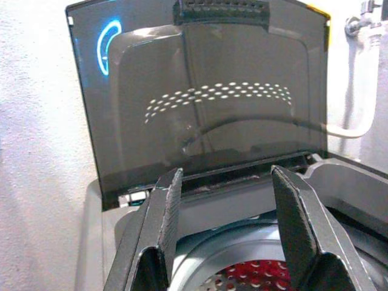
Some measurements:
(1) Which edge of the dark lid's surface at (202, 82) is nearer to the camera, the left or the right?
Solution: left
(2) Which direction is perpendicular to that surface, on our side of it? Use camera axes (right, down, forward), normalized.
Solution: (0.35, 0.25, -0.90)
